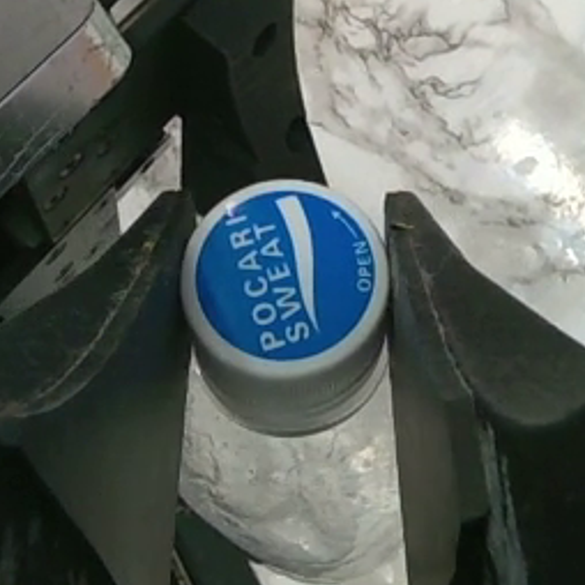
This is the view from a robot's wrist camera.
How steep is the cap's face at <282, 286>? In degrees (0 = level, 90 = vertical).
27 deg

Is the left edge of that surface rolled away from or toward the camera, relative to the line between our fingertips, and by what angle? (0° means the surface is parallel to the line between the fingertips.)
Toward by 1 deg

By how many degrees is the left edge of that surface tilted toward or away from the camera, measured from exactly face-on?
Away by 2 deg

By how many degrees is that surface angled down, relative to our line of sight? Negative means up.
-20

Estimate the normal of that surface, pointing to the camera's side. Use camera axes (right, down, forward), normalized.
(-0.03, -0.33, -0.94)

